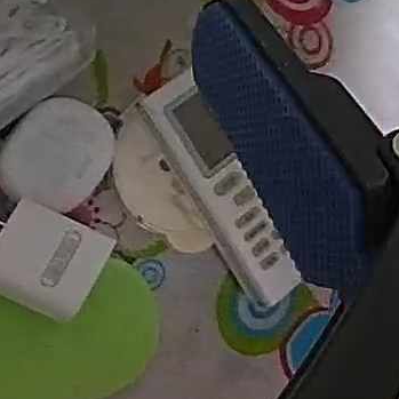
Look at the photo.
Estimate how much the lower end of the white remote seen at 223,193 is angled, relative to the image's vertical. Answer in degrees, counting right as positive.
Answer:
28
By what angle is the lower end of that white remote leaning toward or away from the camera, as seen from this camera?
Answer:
Away by 10 degrees.
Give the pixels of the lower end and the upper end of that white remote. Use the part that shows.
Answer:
280,301 and 163,84
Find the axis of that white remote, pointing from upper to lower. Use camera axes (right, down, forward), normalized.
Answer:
(0.48, 0.86, 0.16)
